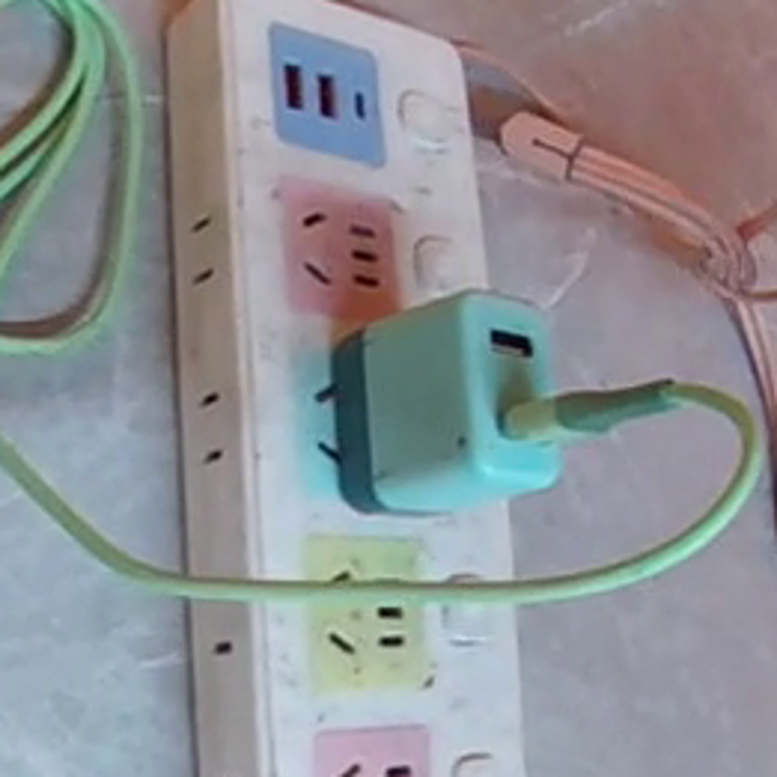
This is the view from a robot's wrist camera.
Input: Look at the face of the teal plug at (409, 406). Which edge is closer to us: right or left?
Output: Right
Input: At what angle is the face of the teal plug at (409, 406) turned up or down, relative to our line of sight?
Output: Up by 7°
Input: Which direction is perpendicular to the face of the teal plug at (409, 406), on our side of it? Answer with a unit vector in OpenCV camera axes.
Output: x=-0.76, y=-0.09, z=-0.65
